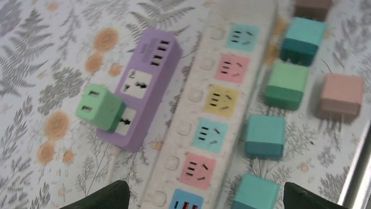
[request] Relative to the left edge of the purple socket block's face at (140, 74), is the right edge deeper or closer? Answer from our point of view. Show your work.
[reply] Normal (right, down, forward): (-0.25, -0.39, -0.89)
Result: Closer.
